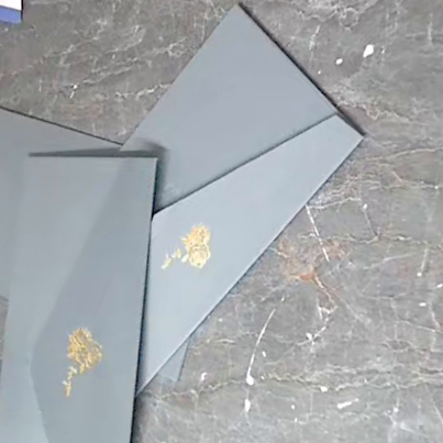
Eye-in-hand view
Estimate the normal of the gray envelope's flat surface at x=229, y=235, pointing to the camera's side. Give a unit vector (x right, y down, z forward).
(-0.46, -0.06, -0.88)

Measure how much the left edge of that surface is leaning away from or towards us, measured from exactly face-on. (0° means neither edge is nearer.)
27 degrees away from us

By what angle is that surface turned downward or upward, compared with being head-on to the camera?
3 degrees upward

